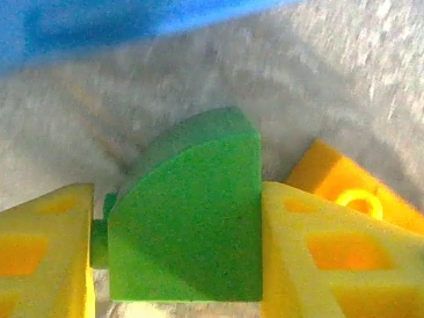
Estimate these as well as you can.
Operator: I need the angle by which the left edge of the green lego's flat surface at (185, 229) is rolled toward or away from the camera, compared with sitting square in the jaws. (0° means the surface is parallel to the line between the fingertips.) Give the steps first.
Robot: Normal (right, down, forward): x=0.06, y=0.19, z=-0.98
Line between the fingertips: x=1.00, y=-0.01, z=0.08
Result: 1 degree away from the camera
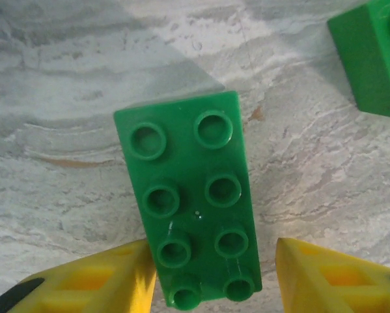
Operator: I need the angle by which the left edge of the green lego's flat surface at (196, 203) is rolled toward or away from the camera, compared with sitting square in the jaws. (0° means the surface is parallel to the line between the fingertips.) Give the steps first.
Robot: Normal (right, down, forward): x=0.00, y=0.27, z=-0.96
Line between the fingertips: x=1.00, y=0.00, z=-0.08
Result: 4 degrees toward the camera
